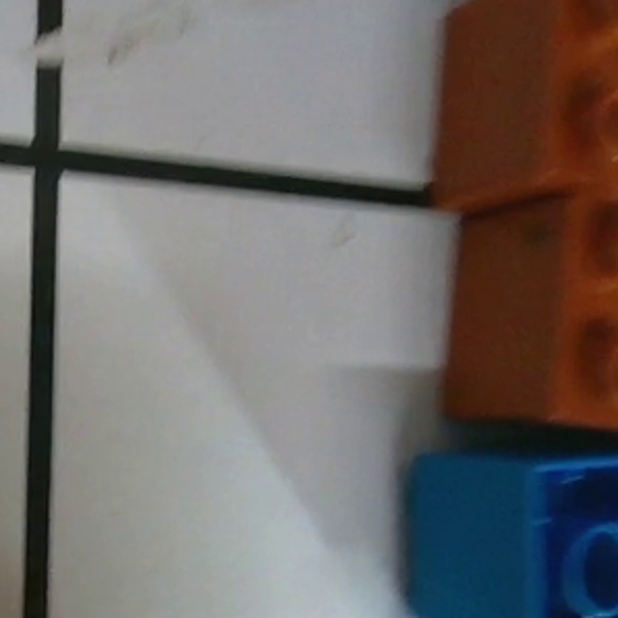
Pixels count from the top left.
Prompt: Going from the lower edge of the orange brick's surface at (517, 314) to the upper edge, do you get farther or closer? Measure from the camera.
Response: Farther.

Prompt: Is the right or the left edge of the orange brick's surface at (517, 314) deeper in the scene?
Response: Left.

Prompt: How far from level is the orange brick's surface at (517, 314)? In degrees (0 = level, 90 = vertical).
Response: 89 degrees.

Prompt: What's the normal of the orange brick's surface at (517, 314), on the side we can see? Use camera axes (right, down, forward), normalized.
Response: x=-0.77, y=-0.15, z=-0.62

